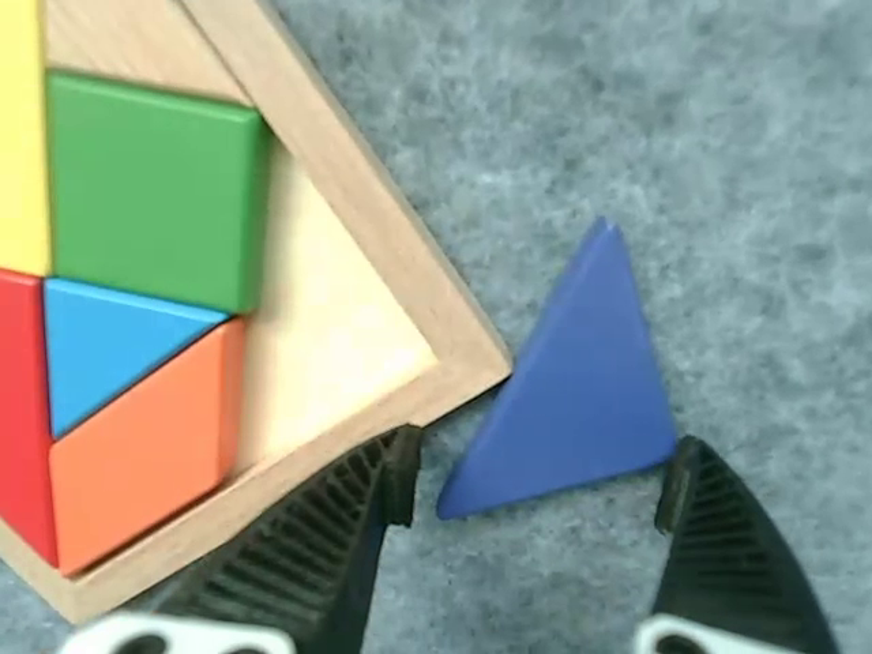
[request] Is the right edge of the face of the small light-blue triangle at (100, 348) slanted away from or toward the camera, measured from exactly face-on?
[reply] Toward the camera.
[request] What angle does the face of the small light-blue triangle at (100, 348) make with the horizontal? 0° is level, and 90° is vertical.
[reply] 1 degree.
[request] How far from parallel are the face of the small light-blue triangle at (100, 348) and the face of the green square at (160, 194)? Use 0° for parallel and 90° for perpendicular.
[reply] 1 degree.
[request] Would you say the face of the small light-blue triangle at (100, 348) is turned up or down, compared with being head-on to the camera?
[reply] Down.
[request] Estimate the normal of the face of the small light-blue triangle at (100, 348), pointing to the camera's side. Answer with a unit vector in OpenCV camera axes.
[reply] (-0.11, 0.35, -0.93)
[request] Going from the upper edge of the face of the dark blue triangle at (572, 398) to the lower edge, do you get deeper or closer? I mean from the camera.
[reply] Deeper.
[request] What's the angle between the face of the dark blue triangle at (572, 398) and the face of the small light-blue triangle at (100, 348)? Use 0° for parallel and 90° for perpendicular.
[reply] 1 degree.
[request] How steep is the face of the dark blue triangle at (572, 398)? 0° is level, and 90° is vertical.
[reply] 2 degrees.
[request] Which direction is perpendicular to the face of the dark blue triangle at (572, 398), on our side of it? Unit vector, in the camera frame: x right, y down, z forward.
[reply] (-0.12, 0.35, -0.93)
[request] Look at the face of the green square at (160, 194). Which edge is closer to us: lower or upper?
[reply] The upper edge.
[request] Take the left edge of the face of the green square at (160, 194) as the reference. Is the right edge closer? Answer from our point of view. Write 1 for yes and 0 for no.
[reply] 1
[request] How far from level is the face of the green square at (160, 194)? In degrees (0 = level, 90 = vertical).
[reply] 1 degree.
